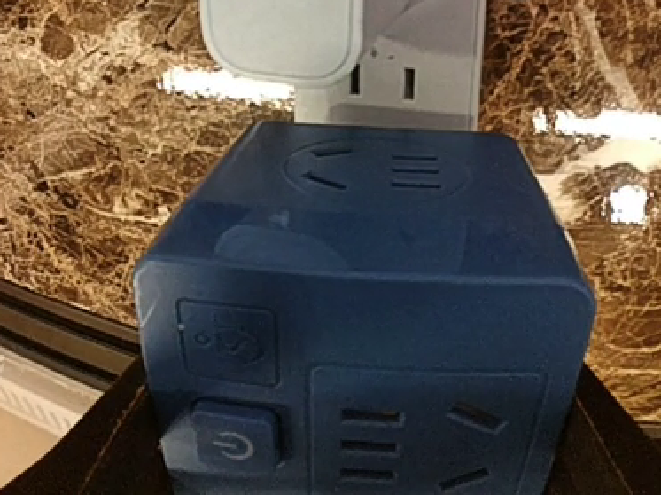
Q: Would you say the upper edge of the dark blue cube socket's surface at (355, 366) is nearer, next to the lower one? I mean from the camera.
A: Yes
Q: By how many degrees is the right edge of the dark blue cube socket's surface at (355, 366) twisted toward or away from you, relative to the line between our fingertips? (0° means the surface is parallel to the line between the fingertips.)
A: 4 degrees toward
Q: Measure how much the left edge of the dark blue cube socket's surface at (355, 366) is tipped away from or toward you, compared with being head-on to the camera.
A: 5 degrees away
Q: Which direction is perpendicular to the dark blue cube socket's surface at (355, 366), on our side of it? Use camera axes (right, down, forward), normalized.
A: (-0.11, 0.45, -0.89)
